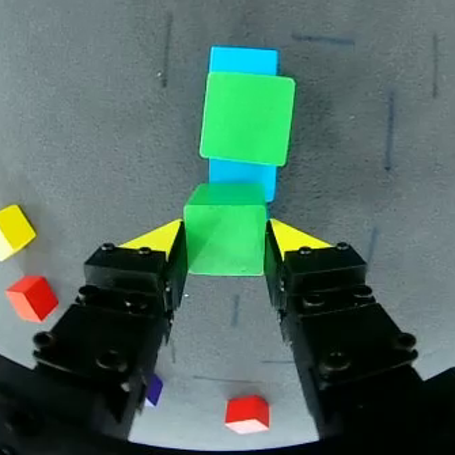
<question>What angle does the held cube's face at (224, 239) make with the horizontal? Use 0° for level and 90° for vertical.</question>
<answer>4°</answer>
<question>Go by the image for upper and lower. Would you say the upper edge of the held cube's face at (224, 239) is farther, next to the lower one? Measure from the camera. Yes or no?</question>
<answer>no</answer>
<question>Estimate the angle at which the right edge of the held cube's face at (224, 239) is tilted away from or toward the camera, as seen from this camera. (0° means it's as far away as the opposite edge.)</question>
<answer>3° toward</answer>
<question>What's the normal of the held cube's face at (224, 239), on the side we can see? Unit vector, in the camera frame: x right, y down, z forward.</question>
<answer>[-0.04, 0.41, -0.91]</answer>
